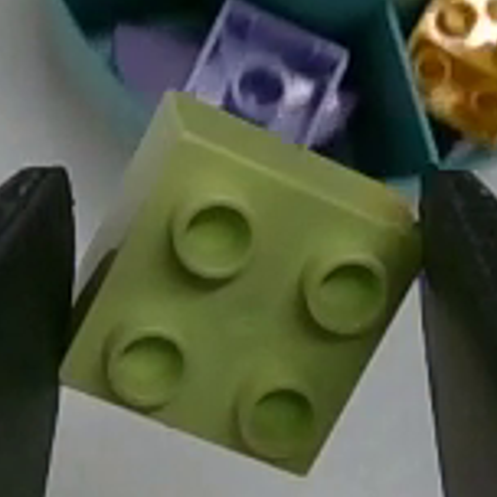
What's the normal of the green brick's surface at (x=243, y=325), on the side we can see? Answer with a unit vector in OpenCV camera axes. x=0.05, y=0.33, z=-0.94
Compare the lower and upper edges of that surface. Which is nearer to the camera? the upper edge
